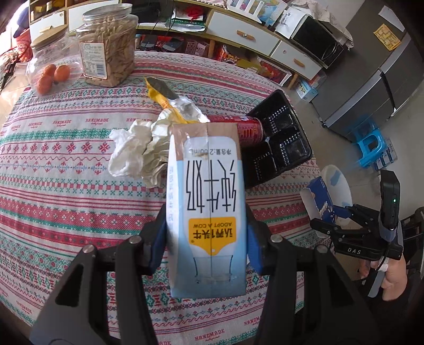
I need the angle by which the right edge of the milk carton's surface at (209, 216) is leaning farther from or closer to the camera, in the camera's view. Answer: 2 degrees farther from the camera.
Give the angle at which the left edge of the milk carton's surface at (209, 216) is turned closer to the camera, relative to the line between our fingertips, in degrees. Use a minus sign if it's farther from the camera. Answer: 0
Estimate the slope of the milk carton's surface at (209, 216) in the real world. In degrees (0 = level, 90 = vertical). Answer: 20 degrees.
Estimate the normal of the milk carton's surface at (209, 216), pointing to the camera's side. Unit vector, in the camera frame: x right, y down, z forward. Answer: [0.05, -0.25, -0.97]
